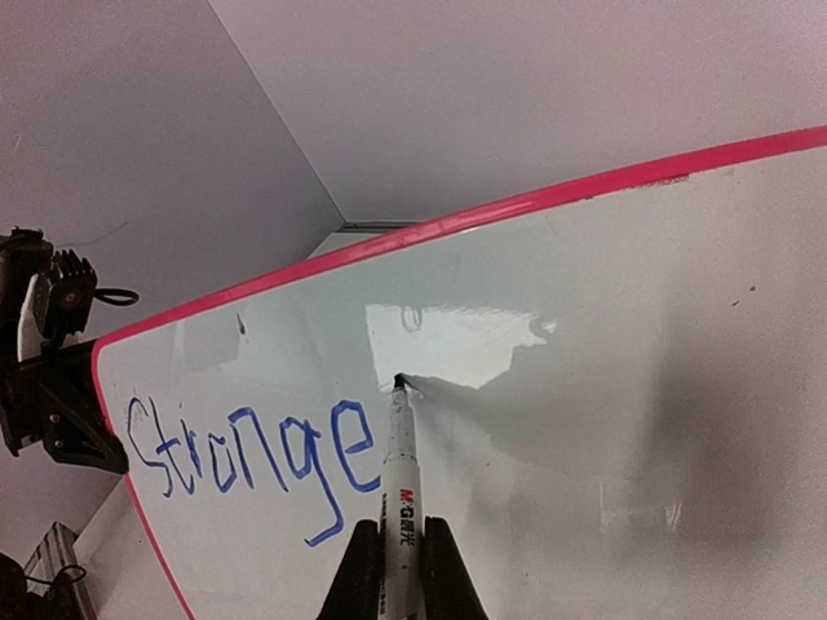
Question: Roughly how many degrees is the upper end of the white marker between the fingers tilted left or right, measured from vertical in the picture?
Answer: 1 deg left

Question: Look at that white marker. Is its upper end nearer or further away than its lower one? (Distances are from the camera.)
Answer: Further away

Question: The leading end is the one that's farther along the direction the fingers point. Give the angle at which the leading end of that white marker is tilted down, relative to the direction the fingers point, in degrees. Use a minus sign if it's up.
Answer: 7

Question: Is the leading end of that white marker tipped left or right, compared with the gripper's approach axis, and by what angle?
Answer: 1 deg left

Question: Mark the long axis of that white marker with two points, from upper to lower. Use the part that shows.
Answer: 399,375 and 402,619

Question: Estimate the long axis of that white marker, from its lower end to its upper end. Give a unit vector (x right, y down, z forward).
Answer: x=-0.03, y=-0.33, z=0.94

